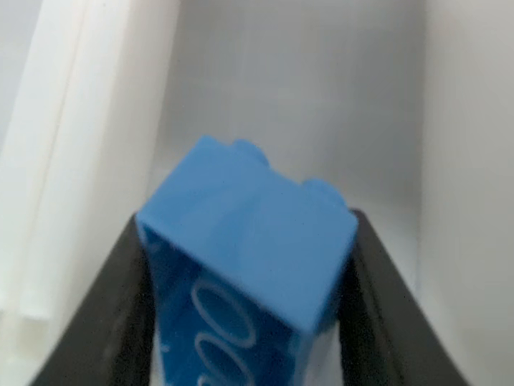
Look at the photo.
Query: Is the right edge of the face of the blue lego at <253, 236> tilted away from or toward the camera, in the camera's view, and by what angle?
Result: Away by 6 degrees.
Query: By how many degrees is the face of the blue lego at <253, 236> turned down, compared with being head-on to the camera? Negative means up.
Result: -26
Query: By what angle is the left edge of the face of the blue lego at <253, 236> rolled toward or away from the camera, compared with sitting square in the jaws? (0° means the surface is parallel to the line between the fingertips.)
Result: Toward by 5 degrees.
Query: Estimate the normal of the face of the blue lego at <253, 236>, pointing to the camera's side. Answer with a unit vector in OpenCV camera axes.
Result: x=0.09, y=-0.50, z=-0.86
